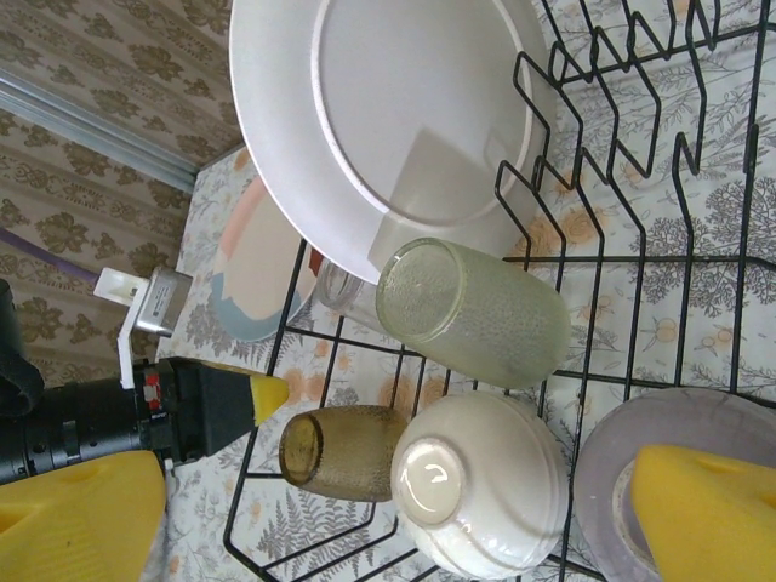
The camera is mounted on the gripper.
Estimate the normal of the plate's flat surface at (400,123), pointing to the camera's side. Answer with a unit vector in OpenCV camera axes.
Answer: [0.53, 0.09, -0.84]
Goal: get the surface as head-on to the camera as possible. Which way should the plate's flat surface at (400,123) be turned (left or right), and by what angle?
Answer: Turn it left by 34°.
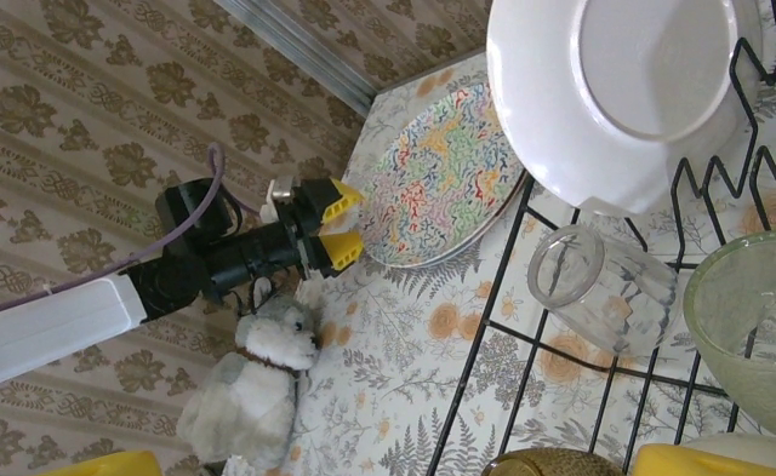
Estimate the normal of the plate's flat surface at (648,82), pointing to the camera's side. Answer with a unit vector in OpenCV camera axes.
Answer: [0.21, 0.05, -0.98]
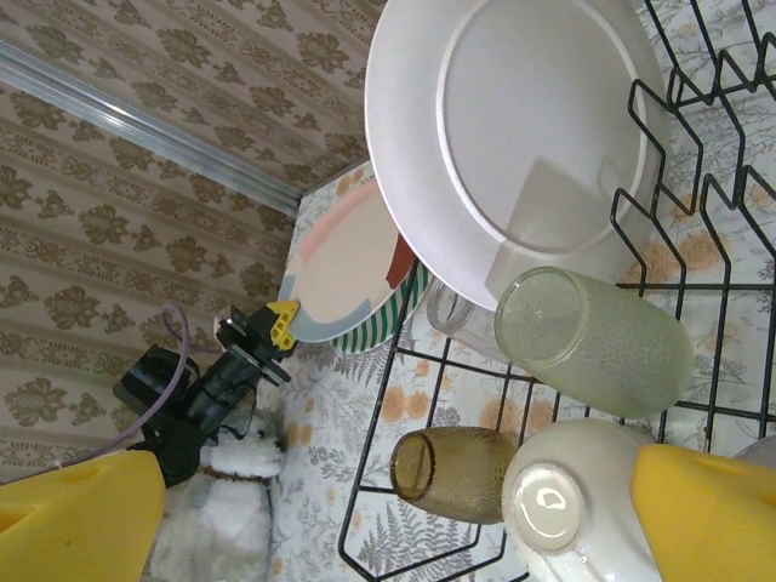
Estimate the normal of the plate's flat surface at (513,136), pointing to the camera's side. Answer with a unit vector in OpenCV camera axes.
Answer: [0.38, 0.07, -0.92]
